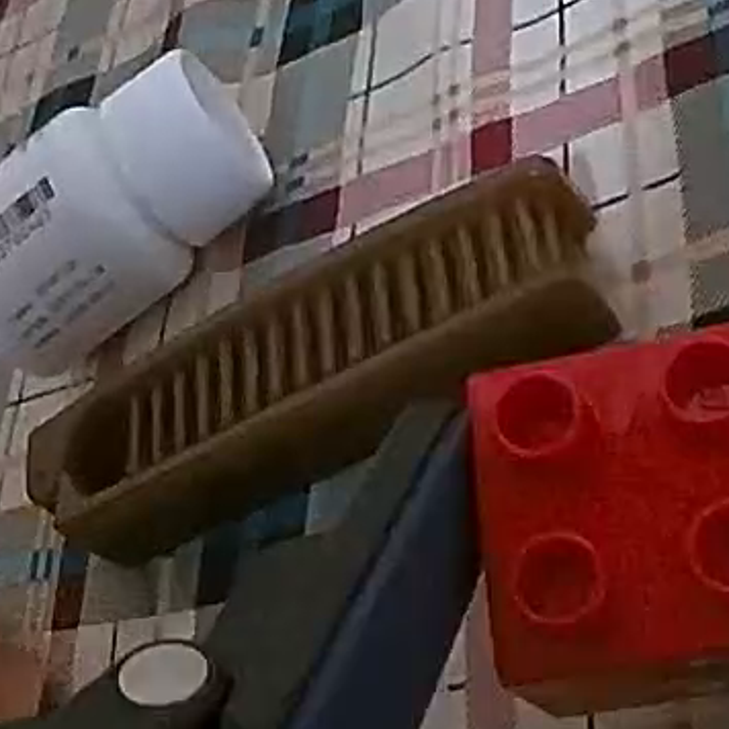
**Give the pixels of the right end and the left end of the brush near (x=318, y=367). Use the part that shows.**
(x=591, y=207) and (x=49, y=525)

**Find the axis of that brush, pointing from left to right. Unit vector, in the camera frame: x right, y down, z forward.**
(0.80, -0.46, -0.39)

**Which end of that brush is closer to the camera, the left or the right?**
the right end

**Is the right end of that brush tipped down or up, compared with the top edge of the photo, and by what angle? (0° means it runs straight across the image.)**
up by 30°

